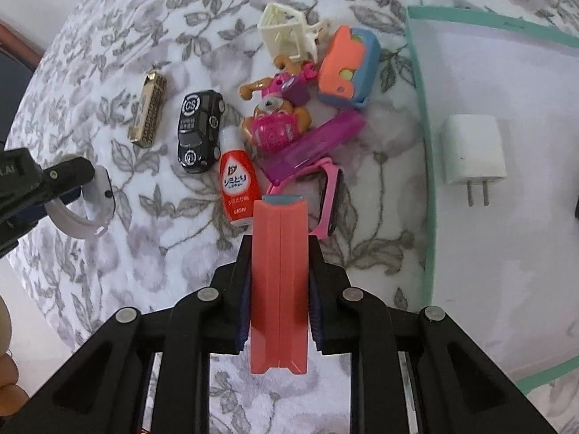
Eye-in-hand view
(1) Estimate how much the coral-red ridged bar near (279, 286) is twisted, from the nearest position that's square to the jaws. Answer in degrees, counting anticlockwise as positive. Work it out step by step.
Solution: Ends: upper (280, 196); lower (279, 374)
Axis, lower to upper (right, down, forward): [0.00, -0.99, 0.11]
Fingers: [-0.05, -0.41, 0.91]
Result: 0
